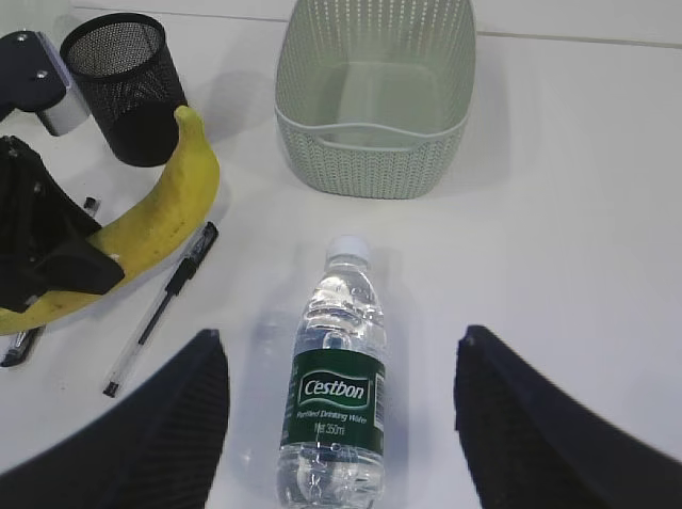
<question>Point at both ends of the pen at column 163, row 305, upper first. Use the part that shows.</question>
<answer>column 214, row 224 and column 105, row 394</answer>
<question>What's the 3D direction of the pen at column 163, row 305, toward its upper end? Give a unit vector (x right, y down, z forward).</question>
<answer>x=0.40, y=-0.82, z=0.40</answer>
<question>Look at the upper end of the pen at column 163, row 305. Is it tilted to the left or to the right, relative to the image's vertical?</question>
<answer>To the right.</answer>
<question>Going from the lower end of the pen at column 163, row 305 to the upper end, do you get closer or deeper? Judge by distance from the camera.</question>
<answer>Deeper.</answer>
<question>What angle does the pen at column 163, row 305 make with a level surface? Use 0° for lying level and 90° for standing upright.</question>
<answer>4°.</answer>
